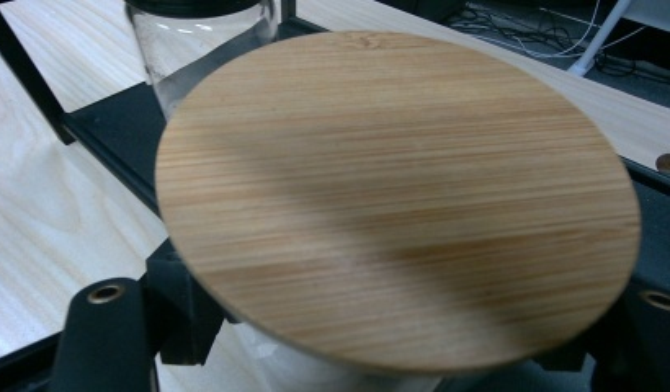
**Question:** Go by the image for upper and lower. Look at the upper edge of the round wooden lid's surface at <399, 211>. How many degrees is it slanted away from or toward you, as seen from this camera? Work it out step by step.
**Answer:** Normal (right, down, forward): (0.08, -0.58, -0.81)
Result: 34° away from me

